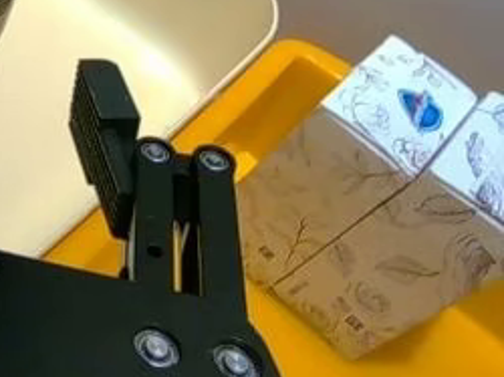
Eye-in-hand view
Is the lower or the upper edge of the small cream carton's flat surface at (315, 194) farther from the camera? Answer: The lower edge
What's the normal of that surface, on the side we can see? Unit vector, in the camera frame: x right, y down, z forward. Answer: [-0.47, 0.56, -0.68]
